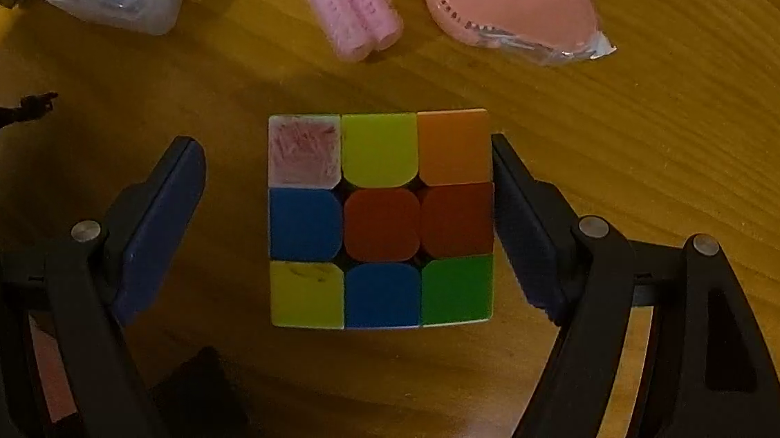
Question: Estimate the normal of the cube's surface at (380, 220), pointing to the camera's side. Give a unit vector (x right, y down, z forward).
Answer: x=0.05, y=0.12, z=-0.99

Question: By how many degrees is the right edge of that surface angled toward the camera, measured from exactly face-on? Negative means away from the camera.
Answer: -2

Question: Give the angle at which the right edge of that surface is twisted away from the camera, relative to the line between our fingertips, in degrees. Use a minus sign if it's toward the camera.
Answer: -4

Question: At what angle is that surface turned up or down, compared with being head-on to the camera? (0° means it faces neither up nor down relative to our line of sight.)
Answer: Down by 7°

